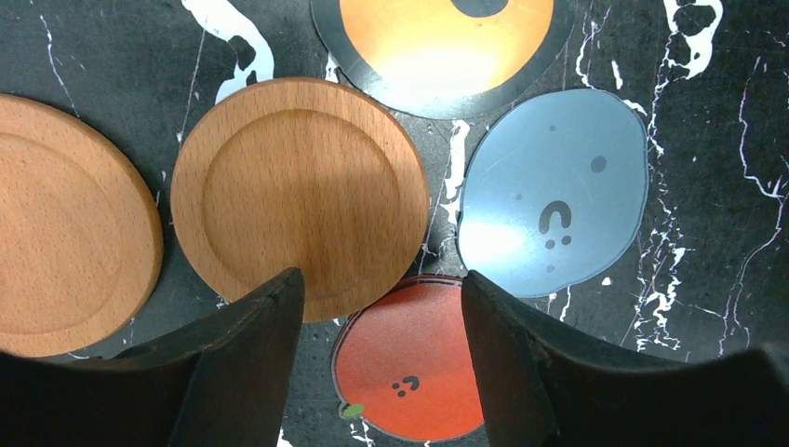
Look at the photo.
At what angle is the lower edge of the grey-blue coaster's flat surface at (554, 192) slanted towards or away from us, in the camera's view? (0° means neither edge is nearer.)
away from us by 15 degrees
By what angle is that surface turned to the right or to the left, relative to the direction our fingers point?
to the right by 11 degrees
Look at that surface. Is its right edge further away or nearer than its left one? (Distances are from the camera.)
further away
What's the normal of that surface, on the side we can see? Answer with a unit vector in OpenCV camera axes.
(0.18, 0.29, -0.94)
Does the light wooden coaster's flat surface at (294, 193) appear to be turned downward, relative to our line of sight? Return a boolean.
true
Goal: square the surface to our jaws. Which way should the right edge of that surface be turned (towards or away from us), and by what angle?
turn it towards us by 9 degrees
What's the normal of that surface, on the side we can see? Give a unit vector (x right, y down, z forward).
(0.18, 0.27, -0.95)
